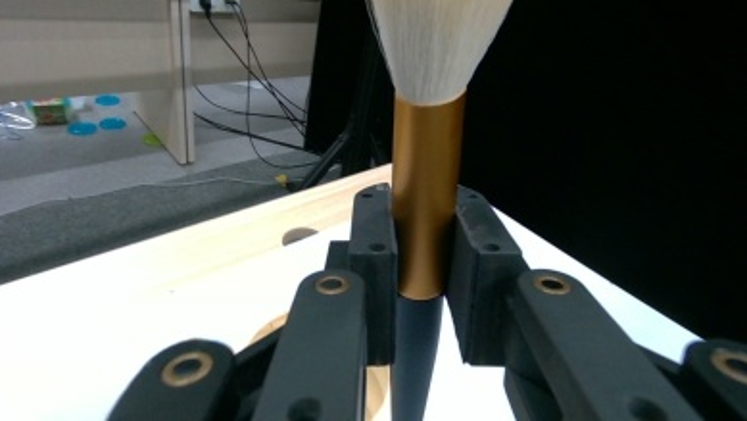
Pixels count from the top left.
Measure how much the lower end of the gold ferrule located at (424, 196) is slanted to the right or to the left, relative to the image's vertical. Left by 3 degrees.
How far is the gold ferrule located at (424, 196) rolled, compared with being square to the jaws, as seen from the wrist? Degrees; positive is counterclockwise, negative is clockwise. -1
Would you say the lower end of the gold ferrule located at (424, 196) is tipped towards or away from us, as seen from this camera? Away.
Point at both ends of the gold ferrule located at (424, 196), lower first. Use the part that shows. (418, 299) and (429, 93)
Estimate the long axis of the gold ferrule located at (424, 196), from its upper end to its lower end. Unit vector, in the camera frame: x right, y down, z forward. [-0.01, 0.93, 0.38]
